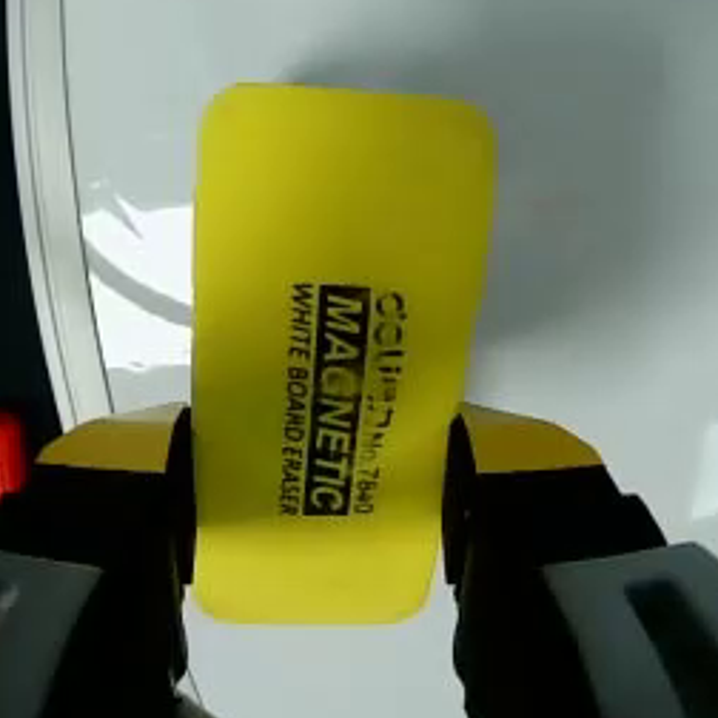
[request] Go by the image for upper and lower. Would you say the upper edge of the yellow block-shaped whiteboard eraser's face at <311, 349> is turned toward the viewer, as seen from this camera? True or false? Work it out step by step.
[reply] Normal (right, down, forward): x=0.11, y=0.35, z=-0.93
Result: true
